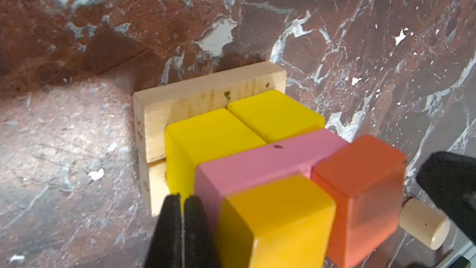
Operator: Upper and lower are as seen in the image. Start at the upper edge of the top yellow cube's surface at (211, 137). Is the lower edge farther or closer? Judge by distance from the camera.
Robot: Closer.
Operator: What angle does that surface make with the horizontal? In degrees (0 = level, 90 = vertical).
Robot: 89°.
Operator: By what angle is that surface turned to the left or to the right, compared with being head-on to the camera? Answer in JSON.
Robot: {"direction": "none", "degrees": 0}
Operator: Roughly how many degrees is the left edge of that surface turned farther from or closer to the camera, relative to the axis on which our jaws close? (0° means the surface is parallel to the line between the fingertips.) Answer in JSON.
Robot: {"direction": "farther", "degrees": 2}
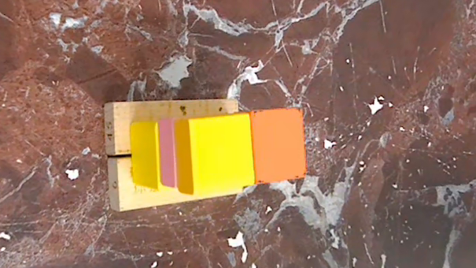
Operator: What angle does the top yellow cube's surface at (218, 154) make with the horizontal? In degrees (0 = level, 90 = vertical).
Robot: 0°.
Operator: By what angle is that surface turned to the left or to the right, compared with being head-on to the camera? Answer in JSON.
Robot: {"direction": "right", "degrees": 32}
